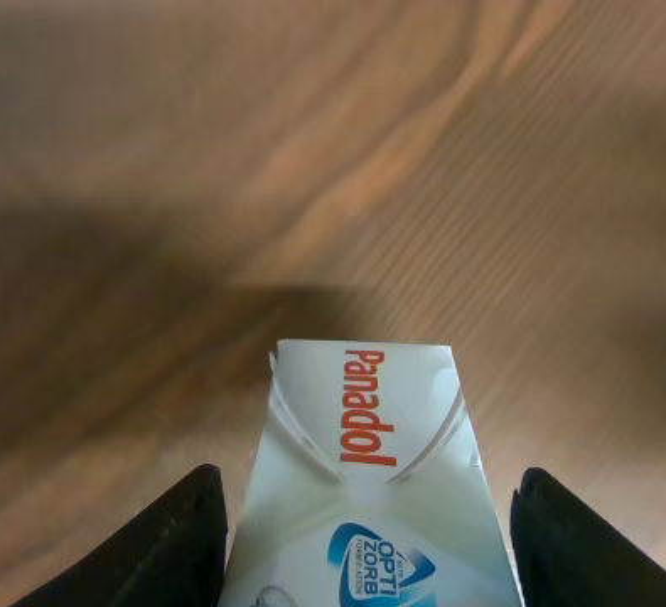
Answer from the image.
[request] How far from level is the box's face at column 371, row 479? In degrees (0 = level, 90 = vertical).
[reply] 48°
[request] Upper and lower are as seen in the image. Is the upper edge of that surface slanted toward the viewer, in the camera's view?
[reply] nope
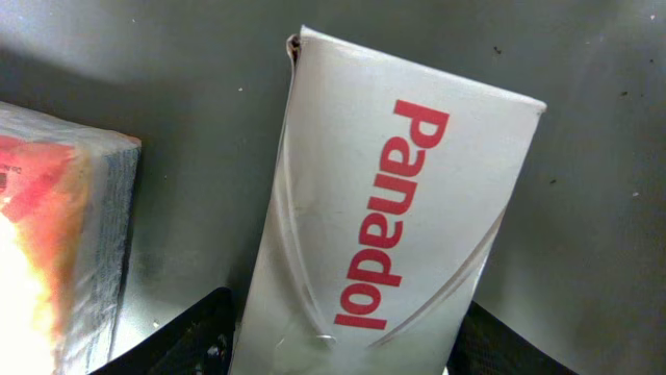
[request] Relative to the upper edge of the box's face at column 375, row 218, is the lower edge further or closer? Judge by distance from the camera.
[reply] further
